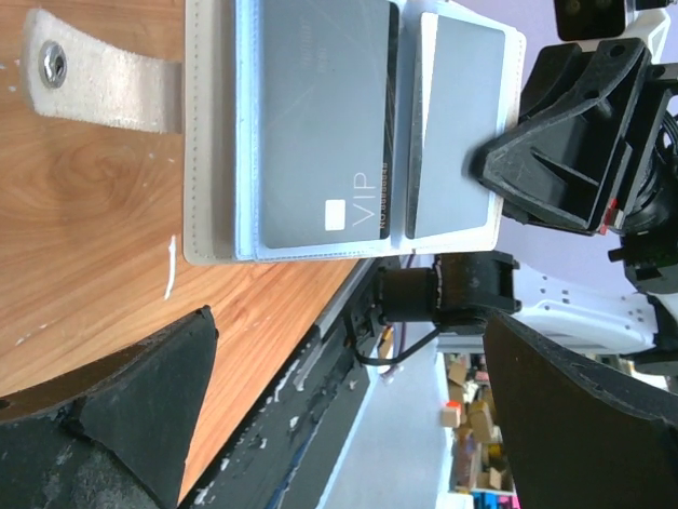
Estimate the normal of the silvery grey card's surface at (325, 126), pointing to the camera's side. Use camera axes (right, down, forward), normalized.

(0.63, 0.15, -0.76)

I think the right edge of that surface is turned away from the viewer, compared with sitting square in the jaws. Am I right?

Yes.

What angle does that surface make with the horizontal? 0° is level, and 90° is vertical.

31 deg.

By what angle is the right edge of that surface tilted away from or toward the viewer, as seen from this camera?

Away by 37 deg.

